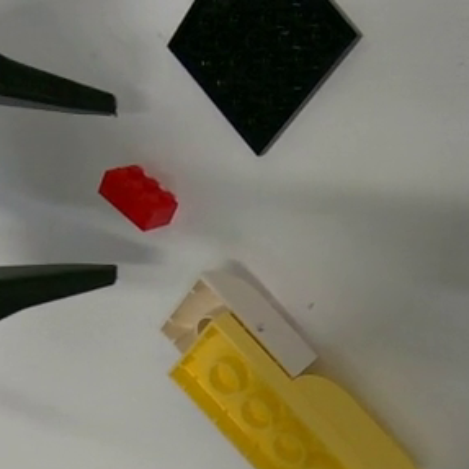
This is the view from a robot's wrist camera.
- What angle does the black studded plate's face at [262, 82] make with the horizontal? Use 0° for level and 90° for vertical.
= 1 deg
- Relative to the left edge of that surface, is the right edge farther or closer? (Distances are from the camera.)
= closer
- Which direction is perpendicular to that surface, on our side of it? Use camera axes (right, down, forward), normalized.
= [-0.54, 0.17, -0.83]
